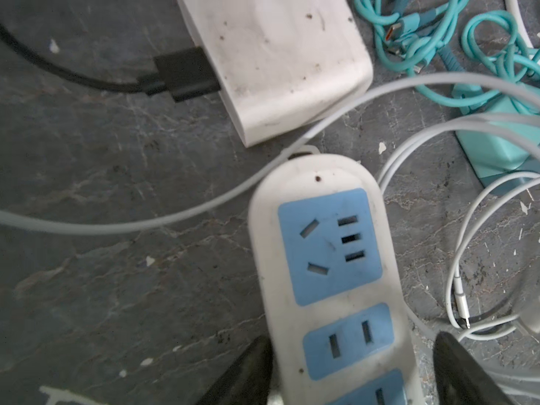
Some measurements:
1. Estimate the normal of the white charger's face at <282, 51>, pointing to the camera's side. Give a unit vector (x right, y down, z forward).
[0.04, -0.10, -0.99]
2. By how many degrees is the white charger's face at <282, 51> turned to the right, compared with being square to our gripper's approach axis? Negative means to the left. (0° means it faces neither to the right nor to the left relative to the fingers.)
23
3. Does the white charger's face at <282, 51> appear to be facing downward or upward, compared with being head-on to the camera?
Upward
